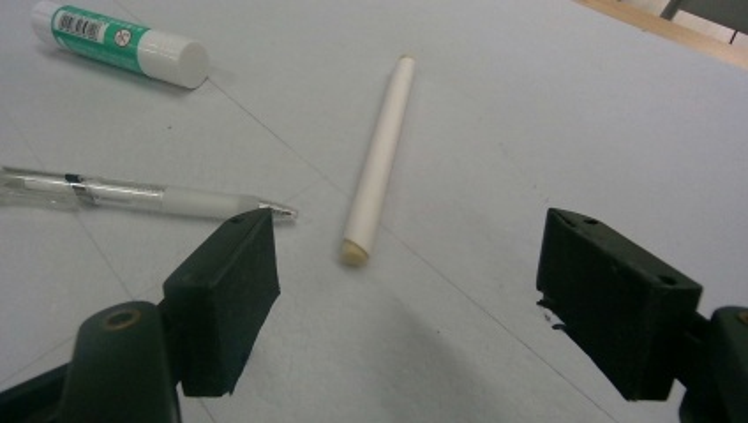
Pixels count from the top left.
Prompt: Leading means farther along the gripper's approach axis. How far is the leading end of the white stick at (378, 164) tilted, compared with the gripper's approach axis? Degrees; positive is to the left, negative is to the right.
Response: -13

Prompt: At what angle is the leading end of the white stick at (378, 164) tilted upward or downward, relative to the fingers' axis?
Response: upward by 32 degrees

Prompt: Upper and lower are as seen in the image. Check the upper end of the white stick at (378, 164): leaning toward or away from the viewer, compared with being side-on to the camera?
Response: away from the viewer

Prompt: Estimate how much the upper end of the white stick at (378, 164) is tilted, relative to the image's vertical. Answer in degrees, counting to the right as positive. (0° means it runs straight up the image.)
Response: 15

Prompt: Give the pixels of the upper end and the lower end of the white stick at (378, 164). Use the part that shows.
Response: (407, 56) and (350, 266)

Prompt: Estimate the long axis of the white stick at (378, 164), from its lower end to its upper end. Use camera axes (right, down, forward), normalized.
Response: [0.19, -0.75, 0.63]

